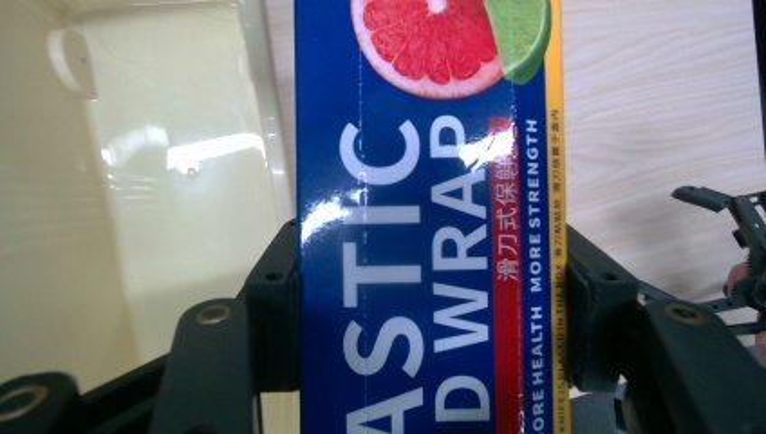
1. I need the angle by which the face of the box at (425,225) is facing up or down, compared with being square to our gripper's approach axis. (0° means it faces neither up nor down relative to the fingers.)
19 degrees up.
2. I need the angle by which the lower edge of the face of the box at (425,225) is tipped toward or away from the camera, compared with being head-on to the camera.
0 degrees.
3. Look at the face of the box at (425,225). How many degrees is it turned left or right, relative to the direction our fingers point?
2 degrees right.
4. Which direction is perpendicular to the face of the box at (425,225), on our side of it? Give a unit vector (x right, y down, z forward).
x=0.04, y=-0.02, z=-1.00
